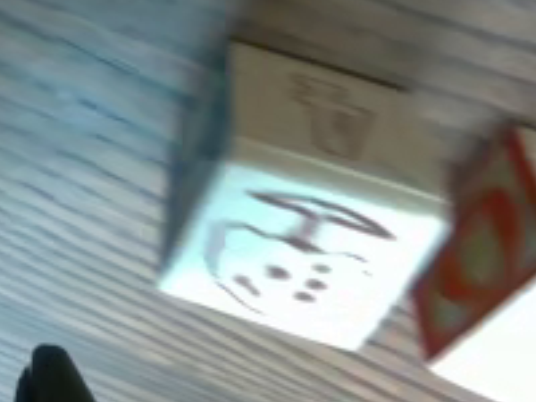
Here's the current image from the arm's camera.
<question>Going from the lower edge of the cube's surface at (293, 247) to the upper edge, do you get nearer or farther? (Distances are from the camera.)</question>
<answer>Nearer.</answer>
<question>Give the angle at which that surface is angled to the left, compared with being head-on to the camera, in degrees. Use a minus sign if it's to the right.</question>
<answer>-3</answer>
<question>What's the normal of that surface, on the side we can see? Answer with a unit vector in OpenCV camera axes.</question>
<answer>[0.03, 0.67, -0.75]</answer>
